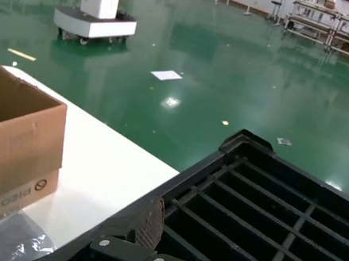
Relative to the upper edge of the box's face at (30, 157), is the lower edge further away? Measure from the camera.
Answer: Yes
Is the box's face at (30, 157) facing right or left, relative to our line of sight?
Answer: Right
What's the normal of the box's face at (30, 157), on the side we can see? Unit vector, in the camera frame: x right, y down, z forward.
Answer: (0.77, 0.46, -0.44)
